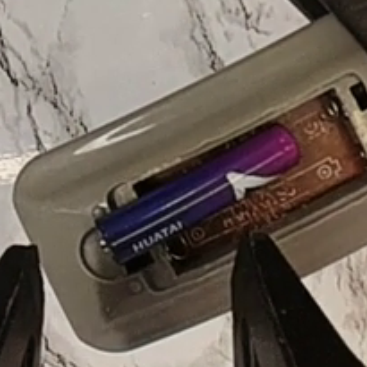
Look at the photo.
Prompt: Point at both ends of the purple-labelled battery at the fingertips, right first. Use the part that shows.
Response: (294,137) and (103,245)

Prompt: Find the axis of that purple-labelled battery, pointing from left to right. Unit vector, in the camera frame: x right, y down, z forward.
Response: [0.87, -0.49, 0.06]

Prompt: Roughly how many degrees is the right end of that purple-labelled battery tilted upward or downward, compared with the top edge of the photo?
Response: 29° up

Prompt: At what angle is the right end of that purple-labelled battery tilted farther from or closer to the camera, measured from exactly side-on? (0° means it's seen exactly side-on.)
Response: 4° farther

